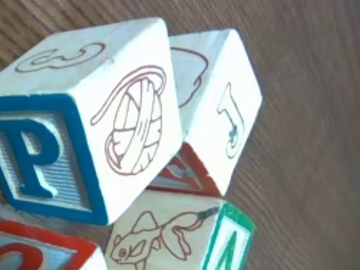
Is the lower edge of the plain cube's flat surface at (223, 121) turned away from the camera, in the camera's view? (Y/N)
Y
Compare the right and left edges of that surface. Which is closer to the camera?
Left.
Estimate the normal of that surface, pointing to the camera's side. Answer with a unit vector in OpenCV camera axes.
(0.88, 0.08, -0.47)
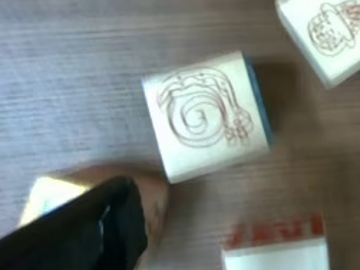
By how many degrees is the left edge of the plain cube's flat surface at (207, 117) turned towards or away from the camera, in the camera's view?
Away by 10°.
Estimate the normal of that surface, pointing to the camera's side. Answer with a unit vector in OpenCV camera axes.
(-0.22, 0.08, -0.97)
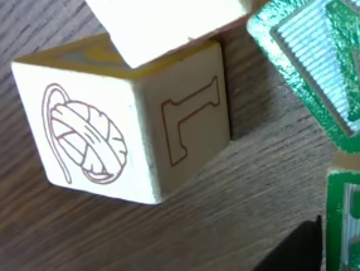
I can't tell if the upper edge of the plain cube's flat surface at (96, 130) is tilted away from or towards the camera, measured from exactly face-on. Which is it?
Towards.
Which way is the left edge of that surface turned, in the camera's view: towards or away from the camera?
Away.
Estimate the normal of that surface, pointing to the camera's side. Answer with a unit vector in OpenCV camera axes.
(-0.59, 0.46, -0.67)
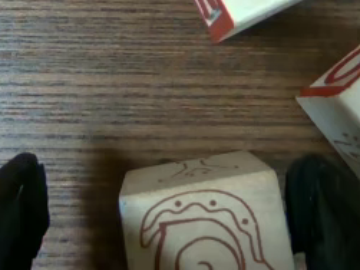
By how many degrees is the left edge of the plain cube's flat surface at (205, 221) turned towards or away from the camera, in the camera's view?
Towards by 5°.
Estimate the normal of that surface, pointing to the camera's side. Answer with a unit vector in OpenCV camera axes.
(0.04, 0.05, -1.00)
